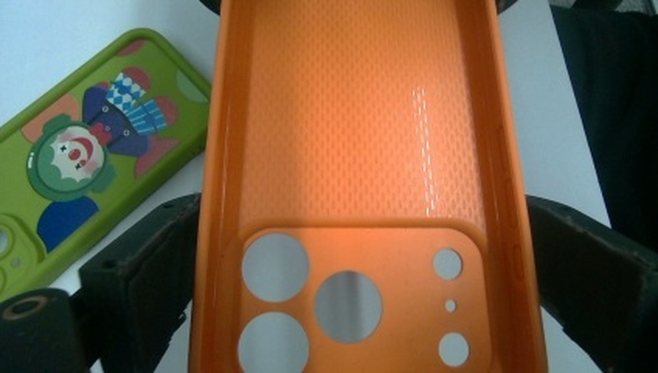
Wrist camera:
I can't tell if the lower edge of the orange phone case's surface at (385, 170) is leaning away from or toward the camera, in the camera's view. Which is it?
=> Toward the camera
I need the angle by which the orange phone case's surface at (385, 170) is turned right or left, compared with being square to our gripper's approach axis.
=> Right by 2°
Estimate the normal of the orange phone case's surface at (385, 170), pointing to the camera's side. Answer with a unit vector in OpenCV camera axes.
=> x=0.03, y=-0.20, z=-0.98
